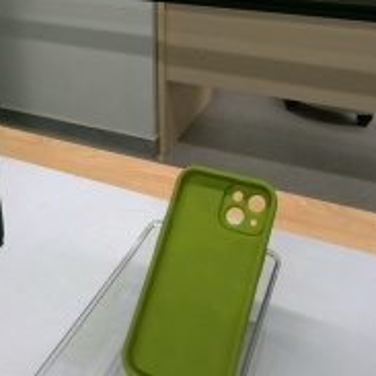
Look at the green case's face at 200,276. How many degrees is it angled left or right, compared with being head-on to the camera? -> Left by 9 degrees.
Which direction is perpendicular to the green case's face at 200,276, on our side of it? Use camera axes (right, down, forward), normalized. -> [-0.19, -0.27, -0.94]
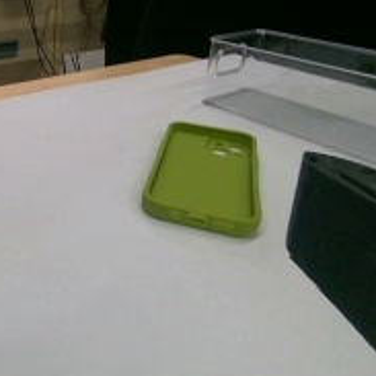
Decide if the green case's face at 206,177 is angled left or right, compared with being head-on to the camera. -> Right.
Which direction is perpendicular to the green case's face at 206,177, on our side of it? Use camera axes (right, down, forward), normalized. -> [0.18, -0.86, -0.48]
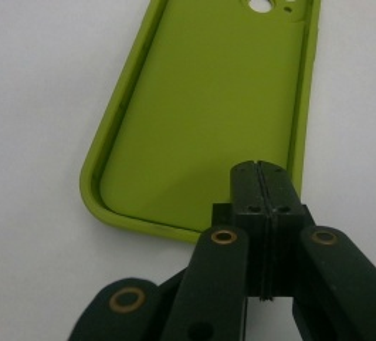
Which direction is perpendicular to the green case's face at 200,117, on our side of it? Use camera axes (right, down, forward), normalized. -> [0.01, -0.35, -0.94]
